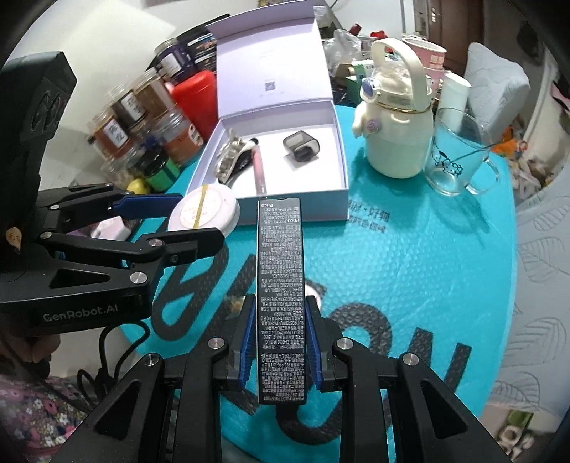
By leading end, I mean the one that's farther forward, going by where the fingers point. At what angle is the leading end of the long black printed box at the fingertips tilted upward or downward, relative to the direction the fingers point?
55 degrees upward

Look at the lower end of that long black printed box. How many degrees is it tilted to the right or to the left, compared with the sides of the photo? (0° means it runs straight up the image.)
0 degrees

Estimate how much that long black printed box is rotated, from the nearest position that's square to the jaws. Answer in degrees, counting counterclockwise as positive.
0

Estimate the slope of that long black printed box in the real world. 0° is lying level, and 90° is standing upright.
7 degrees

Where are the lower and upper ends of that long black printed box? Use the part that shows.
(x=279, y=404) and (x=279, y=198)

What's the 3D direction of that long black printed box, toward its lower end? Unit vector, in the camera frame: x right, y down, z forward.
[0.01, 0.92, -0.39]

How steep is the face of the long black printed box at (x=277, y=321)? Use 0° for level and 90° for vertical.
12 degrees

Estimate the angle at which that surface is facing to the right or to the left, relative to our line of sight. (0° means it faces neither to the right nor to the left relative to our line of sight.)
5 degrees to the left

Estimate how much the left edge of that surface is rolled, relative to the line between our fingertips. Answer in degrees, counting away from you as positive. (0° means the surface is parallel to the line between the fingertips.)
4

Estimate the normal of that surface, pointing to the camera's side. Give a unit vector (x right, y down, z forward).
[-0.05, -0.39, -0.92]

